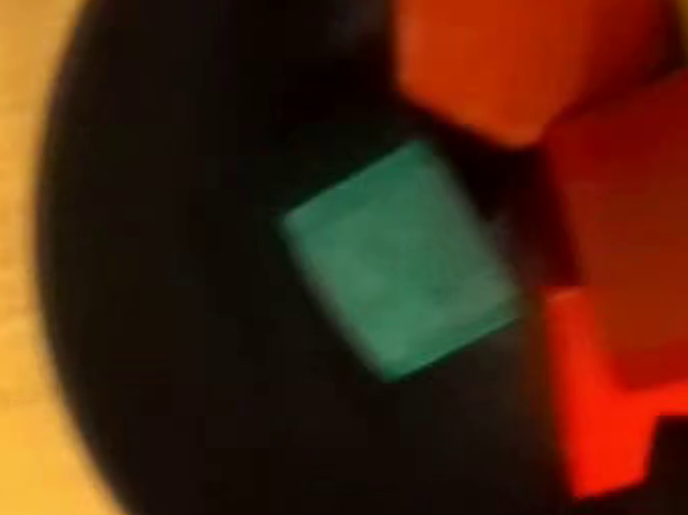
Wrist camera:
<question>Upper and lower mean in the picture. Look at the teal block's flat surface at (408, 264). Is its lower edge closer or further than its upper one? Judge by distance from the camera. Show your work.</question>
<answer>Normal (right, down, forward): x=0.00, y=0.43, z=-0.90
Result: further</answer>
